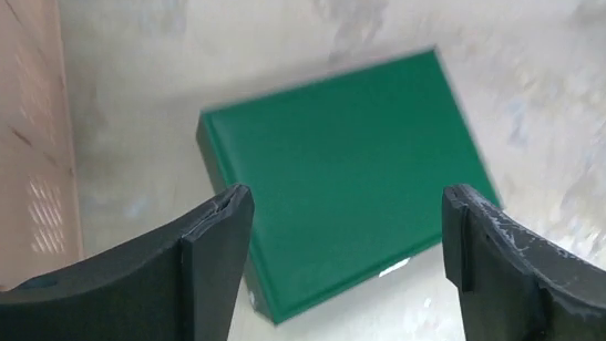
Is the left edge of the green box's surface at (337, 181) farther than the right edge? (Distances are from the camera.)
No
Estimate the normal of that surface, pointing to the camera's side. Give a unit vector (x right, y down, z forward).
x=0.24, y=-0.15, z=-0.96
